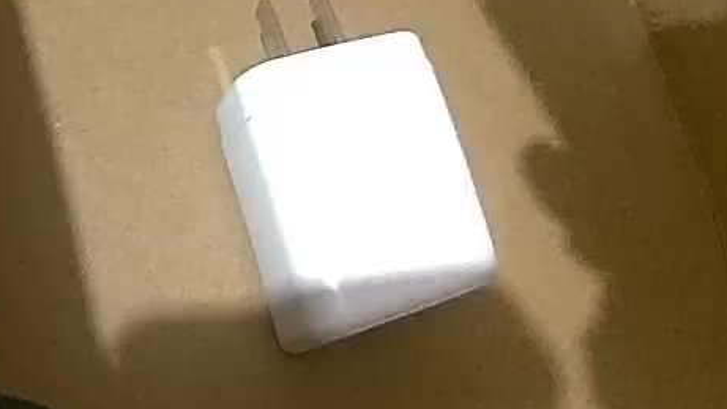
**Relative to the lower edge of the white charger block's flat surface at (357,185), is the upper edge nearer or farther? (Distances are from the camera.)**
Farther

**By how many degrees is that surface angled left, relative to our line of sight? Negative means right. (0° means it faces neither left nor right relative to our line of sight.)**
-24

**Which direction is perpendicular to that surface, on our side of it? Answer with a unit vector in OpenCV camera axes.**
x=0.40, y=-0.22, z=-0.89

